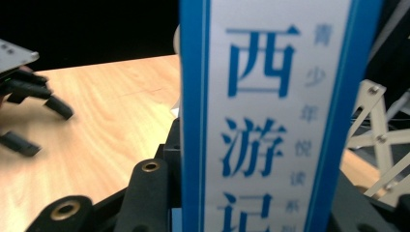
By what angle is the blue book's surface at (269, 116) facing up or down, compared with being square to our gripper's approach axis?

down by 1 degree

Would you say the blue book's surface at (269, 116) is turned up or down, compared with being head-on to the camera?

down

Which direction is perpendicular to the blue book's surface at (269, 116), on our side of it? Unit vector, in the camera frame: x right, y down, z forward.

(-0.01, 0.32, -0.95)

